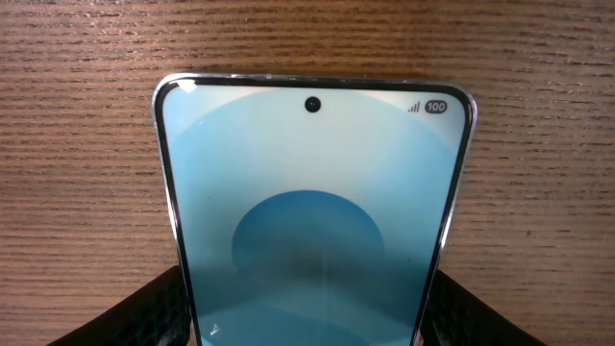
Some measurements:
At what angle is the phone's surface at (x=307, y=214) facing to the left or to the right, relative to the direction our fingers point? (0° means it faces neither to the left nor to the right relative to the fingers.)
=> 1° left
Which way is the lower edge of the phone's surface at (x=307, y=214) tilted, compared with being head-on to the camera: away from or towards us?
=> away
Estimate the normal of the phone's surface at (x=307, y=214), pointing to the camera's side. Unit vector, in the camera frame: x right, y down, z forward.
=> [-0.02, 0.39, -0.92]
